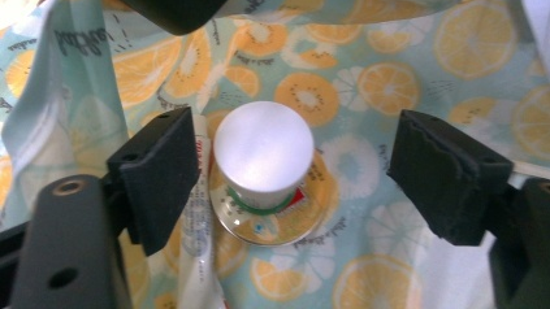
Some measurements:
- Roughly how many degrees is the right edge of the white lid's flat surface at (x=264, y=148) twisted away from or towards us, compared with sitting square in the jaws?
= away by 2 degrees
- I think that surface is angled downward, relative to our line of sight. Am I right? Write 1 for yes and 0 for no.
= 0
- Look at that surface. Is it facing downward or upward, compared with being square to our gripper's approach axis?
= up
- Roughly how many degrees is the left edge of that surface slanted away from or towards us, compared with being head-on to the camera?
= 0 degrees
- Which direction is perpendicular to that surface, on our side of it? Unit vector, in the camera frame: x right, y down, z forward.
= [0.04, -0.35, -0.94]
